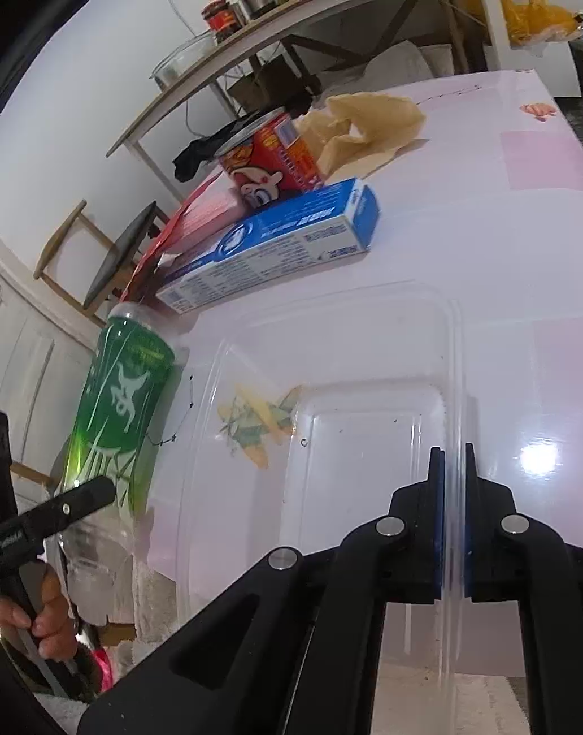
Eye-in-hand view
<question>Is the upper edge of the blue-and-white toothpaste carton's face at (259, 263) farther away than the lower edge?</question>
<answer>no</answer>
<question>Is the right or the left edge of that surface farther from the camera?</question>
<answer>the left edge</answer>
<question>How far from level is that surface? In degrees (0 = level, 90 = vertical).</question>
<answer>85 deg</answer>
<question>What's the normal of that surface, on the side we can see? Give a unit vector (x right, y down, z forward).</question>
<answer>x=-0.24, y=0.85, z=-0.47</answer>
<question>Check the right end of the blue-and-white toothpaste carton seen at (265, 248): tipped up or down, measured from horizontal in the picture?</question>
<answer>up</answer>
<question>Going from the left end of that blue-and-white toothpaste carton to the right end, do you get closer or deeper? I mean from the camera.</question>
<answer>closer</answer>
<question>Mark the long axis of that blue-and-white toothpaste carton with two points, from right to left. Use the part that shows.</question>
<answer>(378, 208) and (159, 302)</answer>
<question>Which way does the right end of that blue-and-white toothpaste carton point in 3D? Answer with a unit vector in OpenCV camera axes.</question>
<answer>x=0.78, y=-0.15, z=-0.60</answer>
